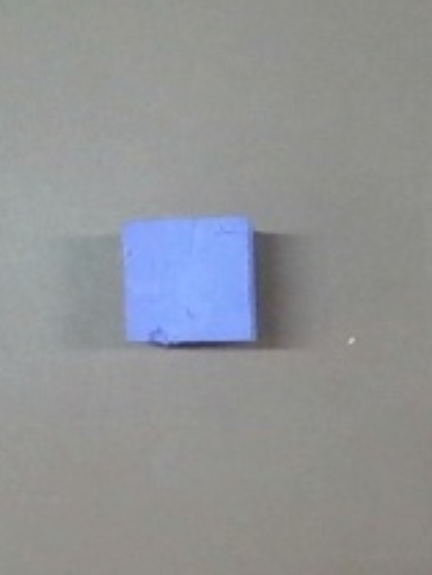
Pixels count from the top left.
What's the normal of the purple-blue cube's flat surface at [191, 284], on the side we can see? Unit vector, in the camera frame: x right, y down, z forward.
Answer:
x=-0.06, y=-0.05, z=-1.00
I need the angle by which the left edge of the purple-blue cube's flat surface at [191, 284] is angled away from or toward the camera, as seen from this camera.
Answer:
Away from the camera by 5 degrees
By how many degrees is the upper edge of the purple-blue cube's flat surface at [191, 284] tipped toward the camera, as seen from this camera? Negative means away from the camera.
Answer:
-3
